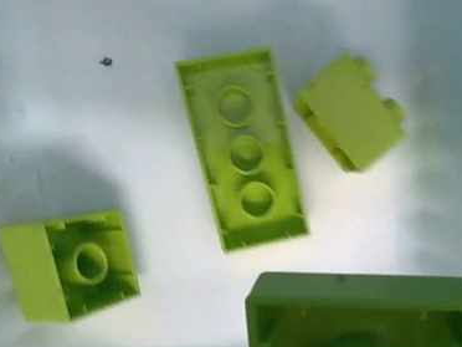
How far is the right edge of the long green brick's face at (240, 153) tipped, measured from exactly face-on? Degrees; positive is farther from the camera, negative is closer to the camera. -3
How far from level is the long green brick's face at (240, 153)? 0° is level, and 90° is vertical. 2°
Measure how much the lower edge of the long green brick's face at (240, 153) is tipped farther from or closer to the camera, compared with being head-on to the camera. 0°
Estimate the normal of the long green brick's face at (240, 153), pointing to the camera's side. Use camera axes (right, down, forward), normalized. [-0.07, 0.05, -1.00]
